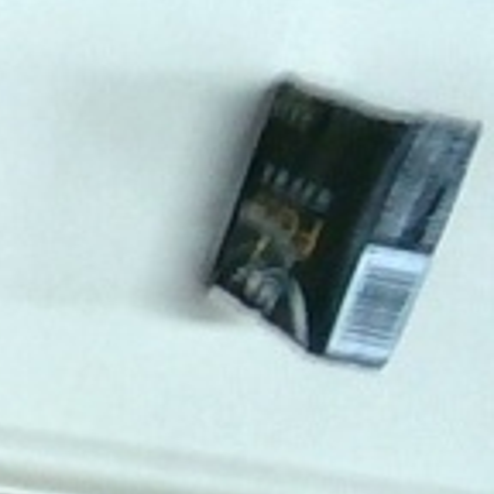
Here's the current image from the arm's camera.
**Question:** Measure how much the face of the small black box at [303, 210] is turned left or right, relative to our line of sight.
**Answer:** Left by 51°.

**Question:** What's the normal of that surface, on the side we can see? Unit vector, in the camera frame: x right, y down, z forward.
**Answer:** x=-0.78, y=-0.16, z=-0.61

